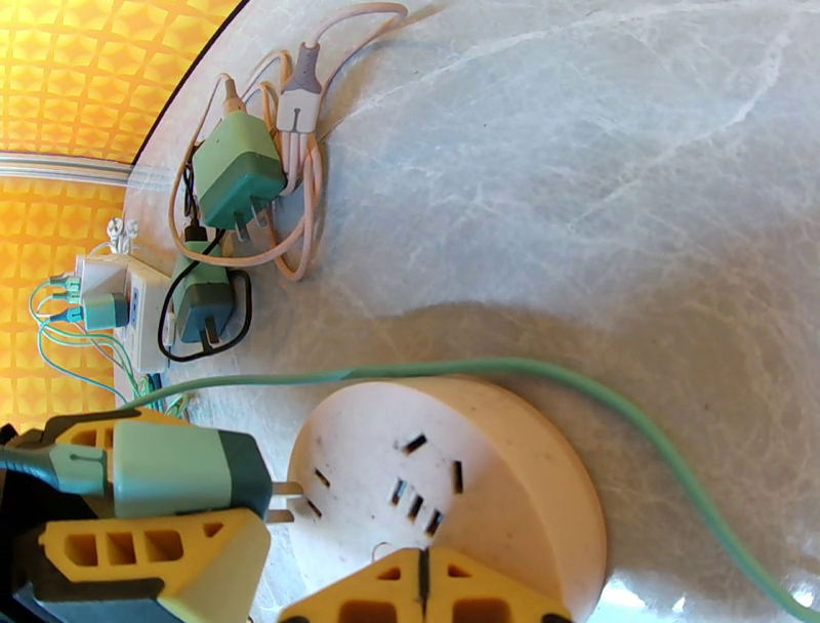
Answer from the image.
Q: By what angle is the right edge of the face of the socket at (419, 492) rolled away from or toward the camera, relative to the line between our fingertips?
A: 40° toward
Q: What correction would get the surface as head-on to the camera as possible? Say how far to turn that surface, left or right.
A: Turn it 42° right
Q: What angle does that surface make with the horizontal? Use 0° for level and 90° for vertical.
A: 1°
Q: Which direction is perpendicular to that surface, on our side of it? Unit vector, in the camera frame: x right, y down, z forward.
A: x=-0.66, y=-0.04, z=-0.75
